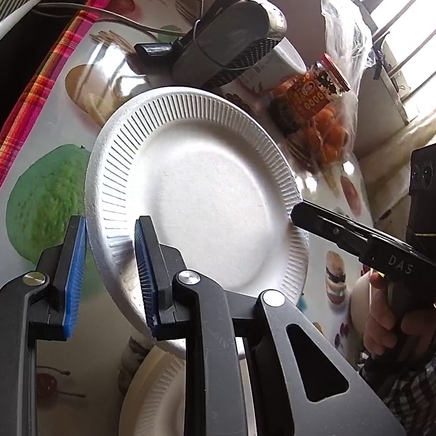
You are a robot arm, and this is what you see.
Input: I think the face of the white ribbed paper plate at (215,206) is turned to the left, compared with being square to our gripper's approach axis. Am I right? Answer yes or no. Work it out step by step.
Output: Normal (right, down, forward): x=0.65, y=-0.23, z=-0.72
Fingers: x=-0.36, y=-0.47, z=0.80
Result: no
